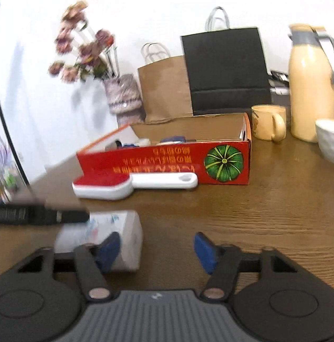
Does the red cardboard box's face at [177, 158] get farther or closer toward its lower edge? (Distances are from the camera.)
Farther
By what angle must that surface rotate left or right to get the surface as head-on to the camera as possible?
Turn it 18° right
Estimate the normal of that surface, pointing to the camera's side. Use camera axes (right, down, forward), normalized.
[-0.32, 0.49, -0.81]
